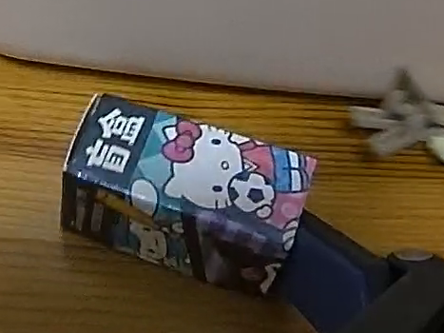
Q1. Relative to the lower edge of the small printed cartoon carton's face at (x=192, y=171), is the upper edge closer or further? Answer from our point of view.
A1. Further

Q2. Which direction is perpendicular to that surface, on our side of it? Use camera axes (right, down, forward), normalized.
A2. x=0.07, y=-0.42, z=-0.90

